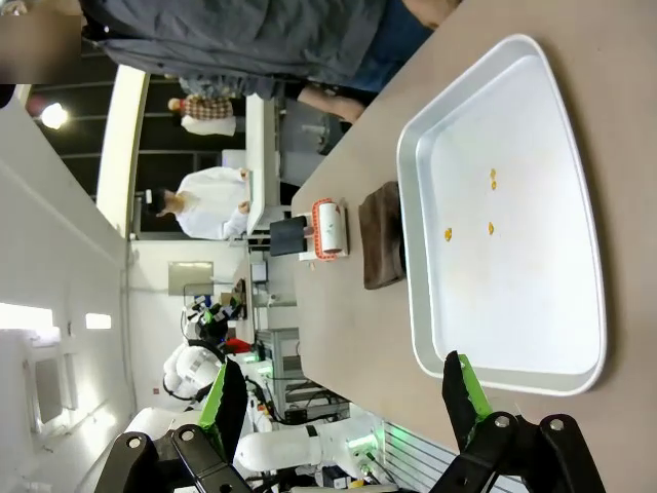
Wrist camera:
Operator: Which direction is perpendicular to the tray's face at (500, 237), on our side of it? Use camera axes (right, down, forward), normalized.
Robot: x=-0.94, y=0.00, z=-0.34
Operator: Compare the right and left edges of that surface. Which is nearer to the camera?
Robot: the right edge
